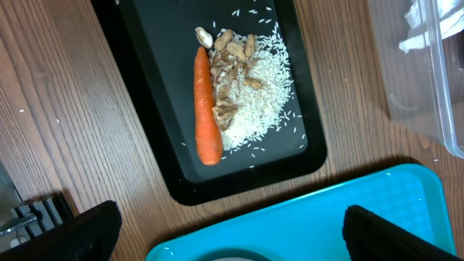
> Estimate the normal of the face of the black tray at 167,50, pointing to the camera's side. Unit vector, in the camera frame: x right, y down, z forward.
x=-0.02, y=0.24, z=-0.97
